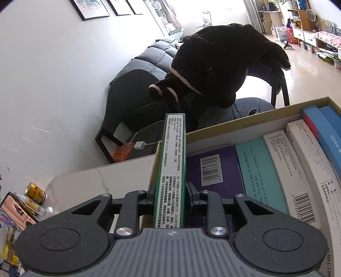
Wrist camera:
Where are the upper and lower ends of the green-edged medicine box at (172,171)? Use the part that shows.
(177,113) and (167,229)
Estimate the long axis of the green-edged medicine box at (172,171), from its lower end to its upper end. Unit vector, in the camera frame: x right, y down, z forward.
(0.08, -0.69, 0.72)
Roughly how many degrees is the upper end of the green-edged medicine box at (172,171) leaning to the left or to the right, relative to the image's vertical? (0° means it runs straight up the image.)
5 degrees right.
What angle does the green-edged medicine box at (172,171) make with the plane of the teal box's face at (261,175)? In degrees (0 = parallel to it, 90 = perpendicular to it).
0 degrees.
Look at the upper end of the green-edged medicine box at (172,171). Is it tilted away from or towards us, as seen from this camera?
Away.
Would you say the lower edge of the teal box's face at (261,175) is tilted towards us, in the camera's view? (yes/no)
Yes.
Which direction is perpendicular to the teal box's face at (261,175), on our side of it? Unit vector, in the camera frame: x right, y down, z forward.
(-0.44, -0.67, -0.60)
